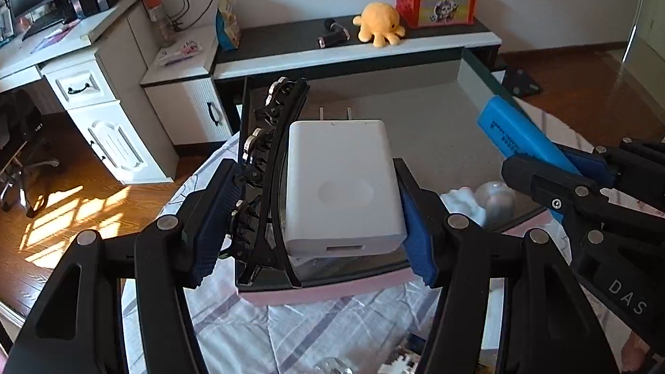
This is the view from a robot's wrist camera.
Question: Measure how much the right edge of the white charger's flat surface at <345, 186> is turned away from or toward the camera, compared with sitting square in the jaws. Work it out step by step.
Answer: Normal (right, down, forward): [0.04, -0.43, -0.90]
Line between the fingertips: [1.00, -0.01, 0.09]
Result: toward by 2 deg

